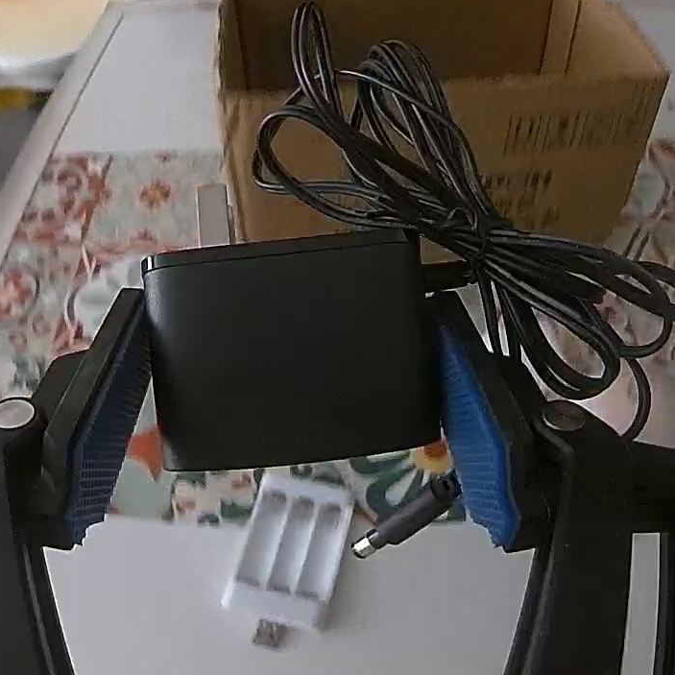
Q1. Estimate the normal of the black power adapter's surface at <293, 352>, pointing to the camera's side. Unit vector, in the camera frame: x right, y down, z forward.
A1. x=0.00, y=-0.03, z=-1.00

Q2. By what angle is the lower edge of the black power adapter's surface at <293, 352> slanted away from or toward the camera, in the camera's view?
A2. 0°

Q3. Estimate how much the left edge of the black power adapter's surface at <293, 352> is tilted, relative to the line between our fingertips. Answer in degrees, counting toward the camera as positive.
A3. -6

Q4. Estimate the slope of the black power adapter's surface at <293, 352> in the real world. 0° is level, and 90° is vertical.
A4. 30°

